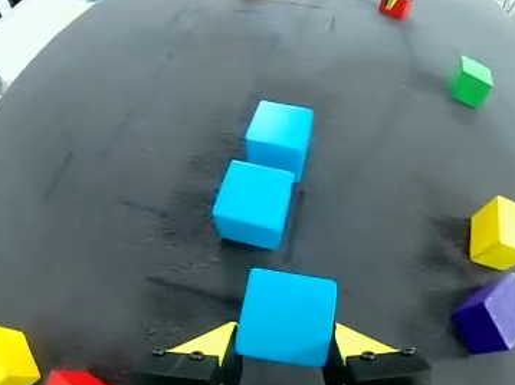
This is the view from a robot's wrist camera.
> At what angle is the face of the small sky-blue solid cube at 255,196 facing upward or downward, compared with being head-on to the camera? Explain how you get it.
Normal (right, down, forward): x=-0.02, y=-0.49, z=-0.87
Result: Up by 29°.
